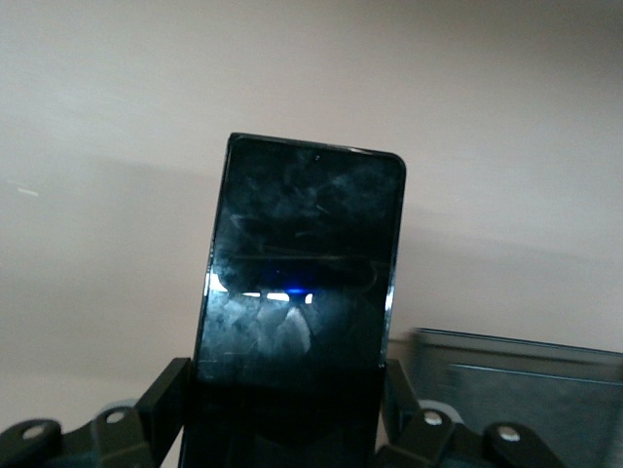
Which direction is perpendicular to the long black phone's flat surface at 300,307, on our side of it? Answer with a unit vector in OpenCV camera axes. [0.02, -0.06, -1.00]
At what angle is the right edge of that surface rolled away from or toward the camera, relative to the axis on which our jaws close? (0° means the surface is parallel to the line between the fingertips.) 1° away from the camera
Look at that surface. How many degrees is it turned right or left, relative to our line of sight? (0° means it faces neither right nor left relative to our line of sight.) 0°
